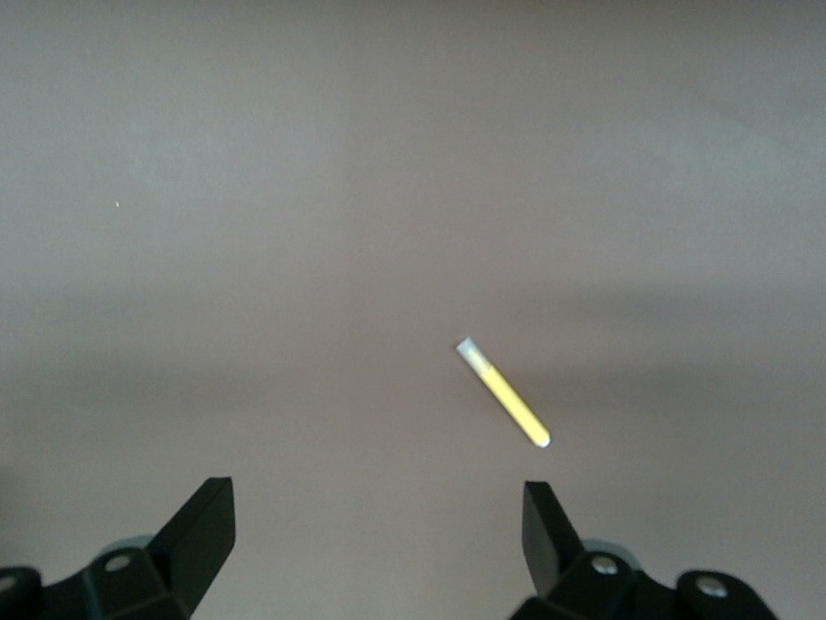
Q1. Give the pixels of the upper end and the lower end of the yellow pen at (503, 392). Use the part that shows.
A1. (461, 341) and (547, 445)

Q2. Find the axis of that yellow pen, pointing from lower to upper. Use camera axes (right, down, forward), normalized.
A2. (-0.64, -0.76, -0.12)

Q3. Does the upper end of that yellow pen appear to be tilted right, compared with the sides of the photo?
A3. no

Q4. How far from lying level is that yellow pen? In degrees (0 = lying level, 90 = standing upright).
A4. 0 deg

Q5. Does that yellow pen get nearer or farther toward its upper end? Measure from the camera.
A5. nearer

